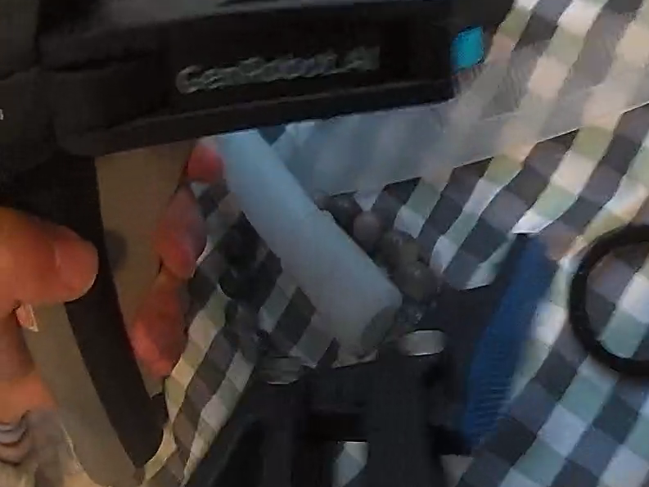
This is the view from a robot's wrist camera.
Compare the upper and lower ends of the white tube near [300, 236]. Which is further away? upper
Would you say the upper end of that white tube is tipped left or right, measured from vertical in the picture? left
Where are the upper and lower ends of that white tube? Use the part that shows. [228, 128] and [385, 336]
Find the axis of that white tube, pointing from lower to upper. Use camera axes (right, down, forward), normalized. x=-0.56, y=-0.64, z=0.53
